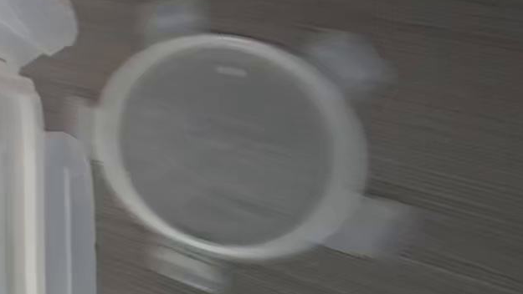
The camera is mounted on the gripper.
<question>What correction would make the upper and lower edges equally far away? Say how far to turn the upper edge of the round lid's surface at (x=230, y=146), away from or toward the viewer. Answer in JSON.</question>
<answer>{"turn": "toward", "degrees": 21}</answer>
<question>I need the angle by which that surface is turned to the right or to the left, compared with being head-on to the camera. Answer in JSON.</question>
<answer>{"direction": "right", "degrees": 12}</answer>
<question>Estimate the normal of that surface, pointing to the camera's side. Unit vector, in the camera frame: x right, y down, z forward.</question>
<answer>x=0.23, y=-0.36, z=-0.91</answer>
